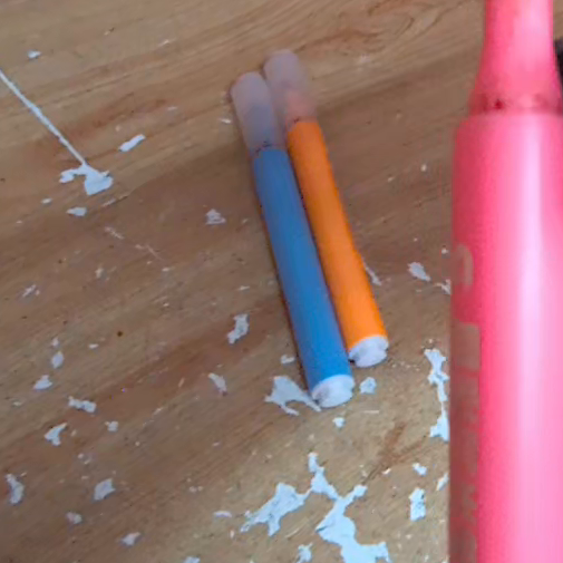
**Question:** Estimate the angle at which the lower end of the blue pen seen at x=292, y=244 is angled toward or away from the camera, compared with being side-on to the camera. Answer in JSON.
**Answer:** {"direction": "toward", "degrees": 32}

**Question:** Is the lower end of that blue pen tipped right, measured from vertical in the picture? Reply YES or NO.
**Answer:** YES

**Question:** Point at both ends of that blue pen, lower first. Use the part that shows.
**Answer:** x=338, y=405 and x=242, y=73

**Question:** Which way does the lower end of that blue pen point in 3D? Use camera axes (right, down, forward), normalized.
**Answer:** (0.24, 0.85, -0.47)

